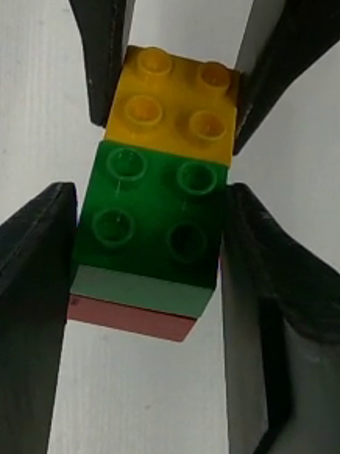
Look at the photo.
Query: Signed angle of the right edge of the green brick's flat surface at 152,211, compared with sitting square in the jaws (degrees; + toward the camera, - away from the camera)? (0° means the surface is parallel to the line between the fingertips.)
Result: -8
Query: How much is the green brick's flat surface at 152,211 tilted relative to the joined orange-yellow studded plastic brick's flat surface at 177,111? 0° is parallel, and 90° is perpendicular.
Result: 8°.
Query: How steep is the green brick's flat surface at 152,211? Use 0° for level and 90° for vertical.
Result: 12°.
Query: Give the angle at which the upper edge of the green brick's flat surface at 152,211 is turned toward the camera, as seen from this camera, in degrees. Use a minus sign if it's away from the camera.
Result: -20
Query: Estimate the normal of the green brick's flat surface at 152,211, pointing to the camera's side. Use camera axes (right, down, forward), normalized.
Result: x=0.15, y=-0.31, z=-0.94
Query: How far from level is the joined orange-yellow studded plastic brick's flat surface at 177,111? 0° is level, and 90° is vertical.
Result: 19°.
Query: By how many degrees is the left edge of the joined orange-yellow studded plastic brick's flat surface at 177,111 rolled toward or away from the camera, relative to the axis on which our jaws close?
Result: Toward by 8°.
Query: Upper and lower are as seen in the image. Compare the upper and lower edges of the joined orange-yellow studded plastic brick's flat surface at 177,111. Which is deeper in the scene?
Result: Upper.
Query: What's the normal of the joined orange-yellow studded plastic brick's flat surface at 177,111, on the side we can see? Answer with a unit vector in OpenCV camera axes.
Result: x=0.15, y=-0.44, z=-0.89
